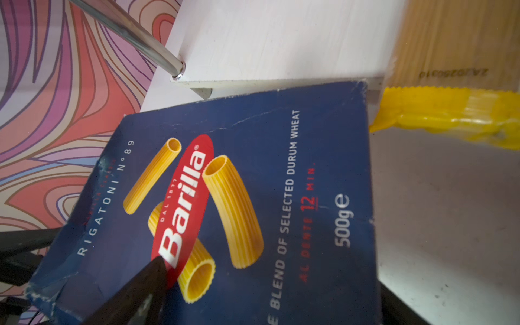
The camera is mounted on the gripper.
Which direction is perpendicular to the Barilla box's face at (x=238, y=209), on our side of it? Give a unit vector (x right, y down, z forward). (-0.38, -0.41, -0.83)
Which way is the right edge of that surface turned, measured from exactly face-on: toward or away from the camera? toward the camera
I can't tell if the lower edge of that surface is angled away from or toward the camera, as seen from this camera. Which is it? toward the camera
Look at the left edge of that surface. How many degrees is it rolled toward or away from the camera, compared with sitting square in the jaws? away from the camera by 25 degrees
